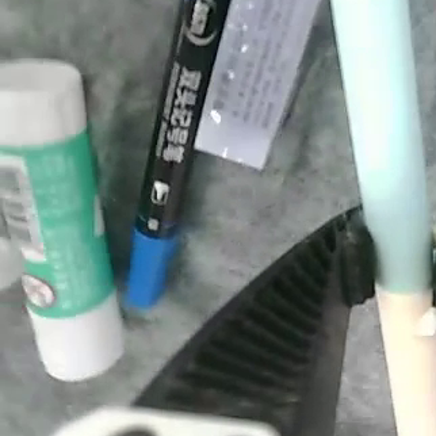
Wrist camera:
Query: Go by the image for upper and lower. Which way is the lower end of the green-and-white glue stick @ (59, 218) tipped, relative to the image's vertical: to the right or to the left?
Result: right
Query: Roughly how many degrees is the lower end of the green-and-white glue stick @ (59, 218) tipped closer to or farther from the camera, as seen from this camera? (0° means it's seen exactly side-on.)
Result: 33 degrees farther
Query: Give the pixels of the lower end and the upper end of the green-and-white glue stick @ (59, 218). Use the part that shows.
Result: (85, 379) and (35, 60)
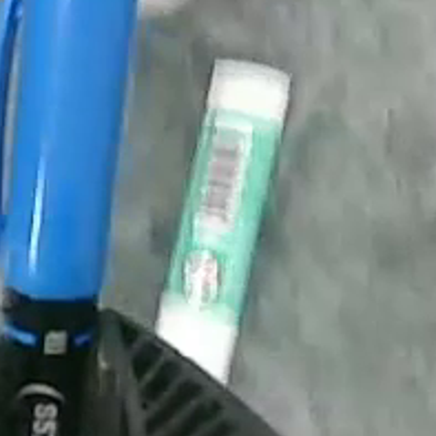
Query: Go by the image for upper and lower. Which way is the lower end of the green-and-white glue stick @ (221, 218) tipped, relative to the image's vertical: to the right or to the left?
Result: left
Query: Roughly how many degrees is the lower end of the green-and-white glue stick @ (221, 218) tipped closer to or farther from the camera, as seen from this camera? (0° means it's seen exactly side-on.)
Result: 1 degree farther
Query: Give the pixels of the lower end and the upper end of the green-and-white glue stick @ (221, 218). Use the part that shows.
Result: (186, 373) and (256, 63)
